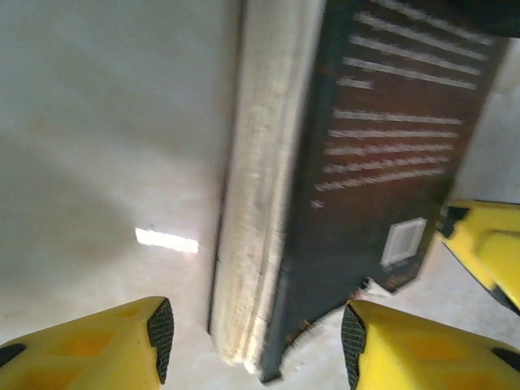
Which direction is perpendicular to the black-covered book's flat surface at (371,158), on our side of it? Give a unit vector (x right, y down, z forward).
x=0.58, y=0.34, z=-0.74
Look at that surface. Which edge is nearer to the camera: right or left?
The left edge.
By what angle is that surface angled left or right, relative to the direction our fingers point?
Right by 35°.
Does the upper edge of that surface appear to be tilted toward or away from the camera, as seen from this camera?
Toward the camera.
